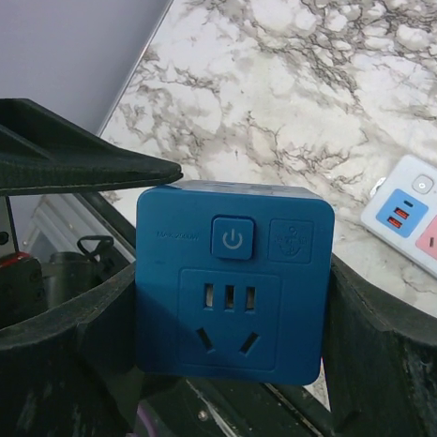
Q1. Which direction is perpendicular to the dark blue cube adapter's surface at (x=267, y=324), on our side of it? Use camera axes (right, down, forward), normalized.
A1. [-0.12, 0.09, -0.99]

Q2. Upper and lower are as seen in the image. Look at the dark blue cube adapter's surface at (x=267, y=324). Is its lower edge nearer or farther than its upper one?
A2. Farther.

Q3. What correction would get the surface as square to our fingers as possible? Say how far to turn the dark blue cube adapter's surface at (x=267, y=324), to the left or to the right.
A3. Turn it 1 deg right.

